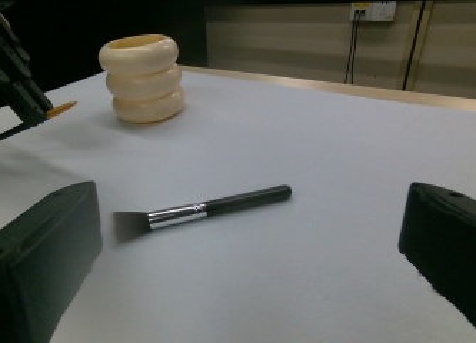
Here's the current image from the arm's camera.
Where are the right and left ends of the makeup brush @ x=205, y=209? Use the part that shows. x=291, y=191 and x=115, y=228
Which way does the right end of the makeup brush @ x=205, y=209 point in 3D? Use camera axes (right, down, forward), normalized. x=0.96, y=-0.20, z=0.18
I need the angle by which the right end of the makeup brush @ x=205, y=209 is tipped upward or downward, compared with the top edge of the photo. 12 degrees up
